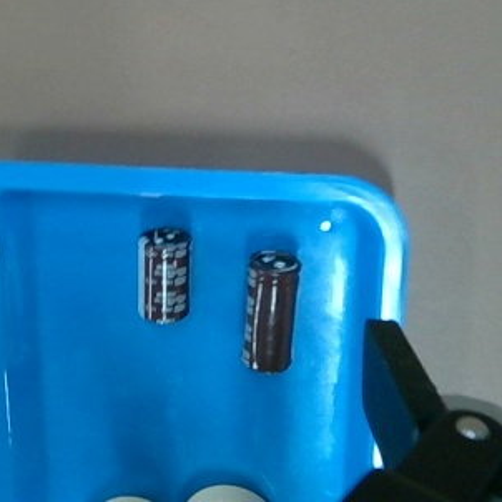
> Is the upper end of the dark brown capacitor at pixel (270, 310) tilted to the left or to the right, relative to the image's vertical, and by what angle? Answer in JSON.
{"direction": "right", "degrees": 5}
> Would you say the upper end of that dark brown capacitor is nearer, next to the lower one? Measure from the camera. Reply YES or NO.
YES
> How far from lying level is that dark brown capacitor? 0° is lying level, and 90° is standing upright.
2 deg
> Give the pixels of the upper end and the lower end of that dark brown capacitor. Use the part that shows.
(275, 250) and (265, 372)
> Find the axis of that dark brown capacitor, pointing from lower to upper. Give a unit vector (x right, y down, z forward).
x=0.08, y=-0.93, z=-0.35
